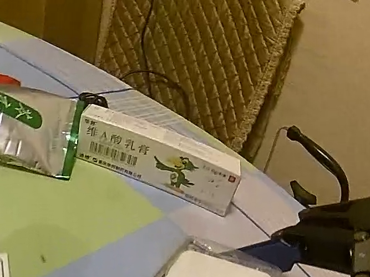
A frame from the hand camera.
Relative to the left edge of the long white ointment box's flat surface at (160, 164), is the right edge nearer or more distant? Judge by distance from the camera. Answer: nearer
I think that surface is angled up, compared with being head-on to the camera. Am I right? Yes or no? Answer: no
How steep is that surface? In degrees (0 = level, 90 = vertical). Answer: 90°
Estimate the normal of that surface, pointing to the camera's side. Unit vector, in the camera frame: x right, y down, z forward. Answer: [-0.11, 0.39, -0.91]
